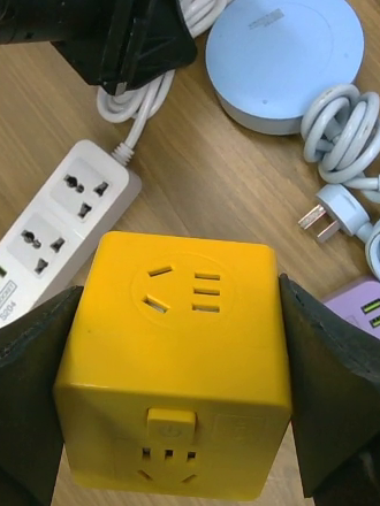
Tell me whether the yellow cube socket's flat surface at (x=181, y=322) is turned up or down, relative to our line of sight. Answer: Up
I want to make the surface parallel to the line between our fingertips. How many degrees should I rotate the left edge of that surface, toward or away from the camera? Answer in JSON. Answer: {"turn": "away", "degrees": 5}
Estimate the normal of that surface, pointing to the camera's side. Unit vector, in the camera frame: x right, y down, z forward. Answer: [0.06, -0.71, -0.71]
